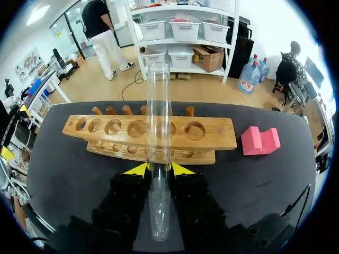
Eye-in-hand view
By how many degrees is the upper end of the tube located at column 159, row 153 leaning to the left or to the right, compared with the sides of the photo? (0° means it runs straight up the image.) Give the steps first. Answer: Ends: upper column 157, row 62; lower column 162, row 241
Result: to the left by 1°
